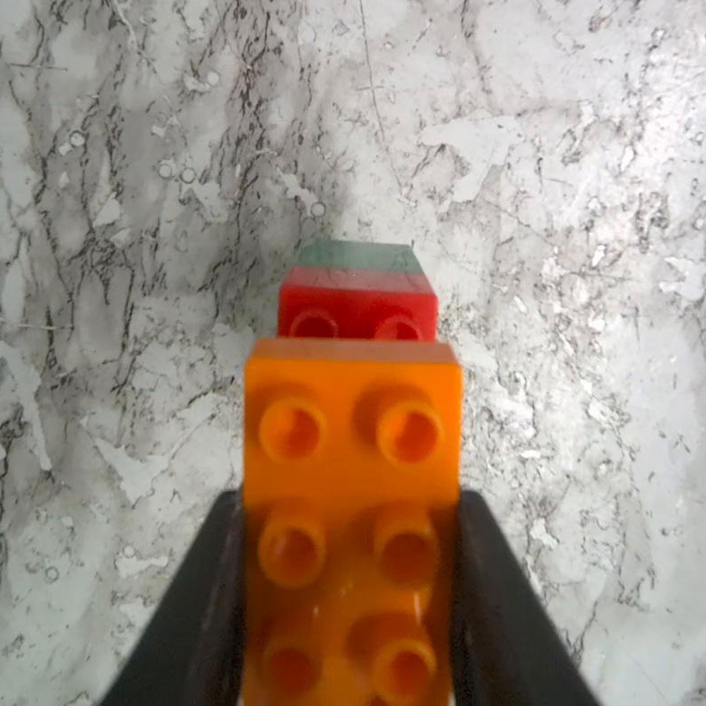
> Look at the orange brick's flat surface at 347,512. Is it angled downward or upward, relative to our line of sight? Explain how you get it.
Normal (right, down, forward): [0.01, 0.27, -0.96]
Result: down
